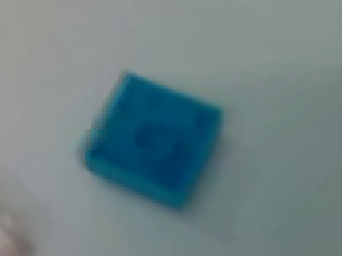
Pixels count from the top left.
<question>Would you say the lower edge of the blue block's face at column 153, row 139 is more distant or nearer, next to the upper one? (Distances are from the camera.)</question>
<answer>nearer</answer>
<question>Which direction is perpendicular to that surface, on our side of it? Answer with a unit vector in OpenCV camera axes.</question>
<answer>(-0.03, -0.47, -0.88)</answer>
